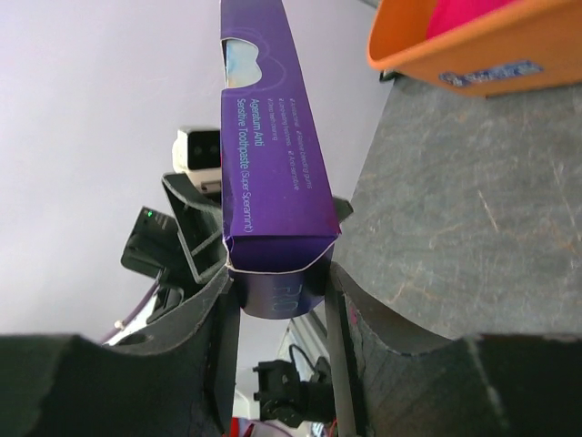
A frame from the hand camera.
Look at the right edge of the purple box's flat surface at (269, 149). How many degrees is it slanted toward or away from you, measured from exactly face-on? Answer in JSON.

{"direction": "away", "degrees": 2}

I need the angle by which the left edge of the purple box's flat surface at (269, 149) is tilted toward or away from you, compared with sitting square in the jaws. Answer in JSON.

{"direction": "toward", "degrees": 4}

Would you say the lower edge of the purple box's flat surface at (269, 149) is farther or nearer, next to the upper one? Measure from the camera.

nearer

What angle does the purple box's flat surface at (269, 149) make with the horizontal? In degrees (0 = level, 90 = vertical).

70 degrees

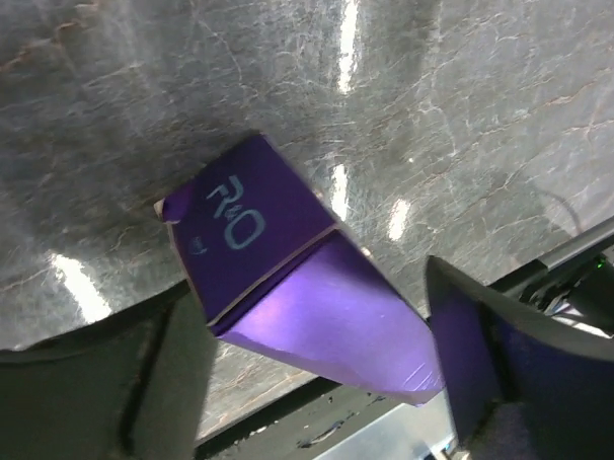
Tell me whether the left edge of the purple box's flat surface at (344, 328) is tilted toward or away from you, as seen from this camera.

toward

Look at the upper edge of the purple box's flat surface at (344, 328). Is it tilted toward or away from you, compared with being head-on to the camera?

toward

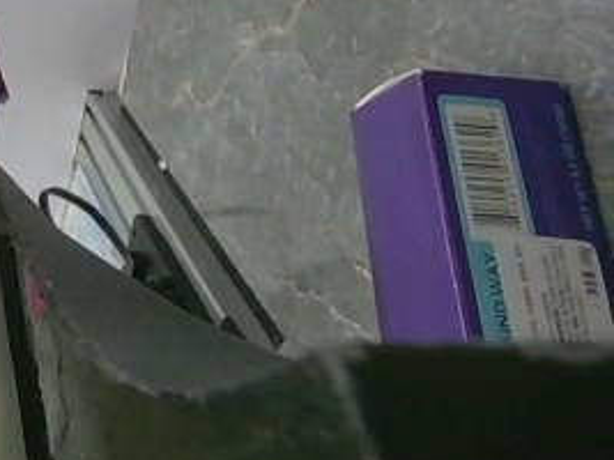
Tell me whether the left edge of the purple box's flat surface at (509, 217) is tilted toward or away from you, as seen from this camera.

toward

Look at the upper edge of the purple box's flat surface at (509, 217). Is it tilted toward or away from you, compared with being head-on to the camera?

away

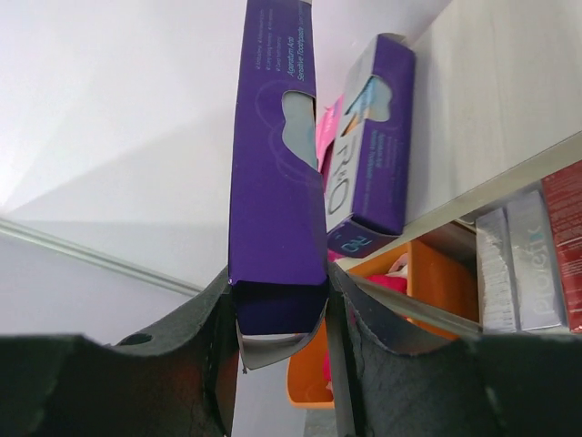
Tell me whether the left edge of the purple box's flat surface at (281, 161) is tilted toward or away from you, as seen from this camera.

toward

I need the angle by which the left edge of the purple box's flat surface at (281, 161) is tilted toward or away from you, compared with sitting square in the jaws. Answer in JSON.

{"direction": "toward", "degrees": 9}

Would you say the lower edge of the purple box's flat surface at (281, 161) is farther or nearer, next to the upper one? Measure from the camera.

nearer

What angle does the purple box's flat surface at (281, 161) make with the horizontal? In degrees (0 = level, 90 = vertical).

75 degrees

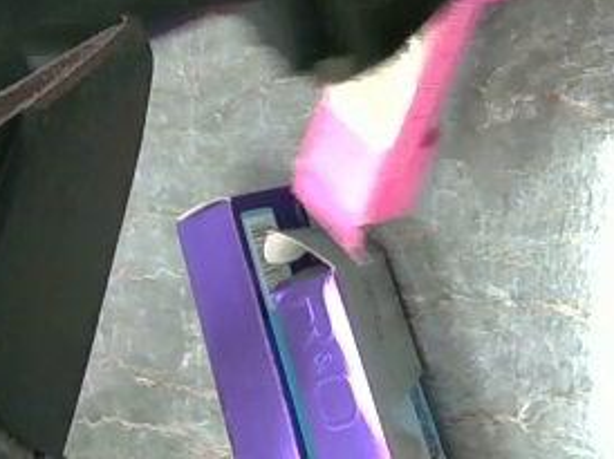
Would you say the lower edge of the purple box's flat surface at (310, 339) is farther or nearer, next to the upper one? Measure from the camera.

farther

